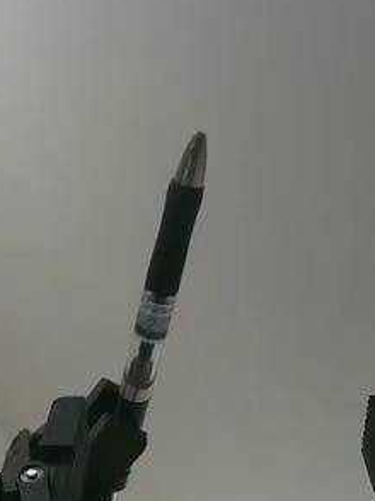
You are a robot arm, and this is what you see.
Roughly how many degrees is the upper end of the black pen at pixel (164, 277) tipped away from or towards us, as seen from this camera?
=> 24° towards
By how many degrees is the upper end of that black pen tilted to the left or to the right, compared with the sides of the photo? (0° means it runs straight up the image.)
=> 14° right
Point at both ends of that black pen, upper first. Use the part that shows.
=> (199, 133) and (128, 423)
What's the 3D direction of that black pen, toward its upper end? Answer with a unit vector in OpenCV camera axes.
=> [0.23, -0.91, -0.35]
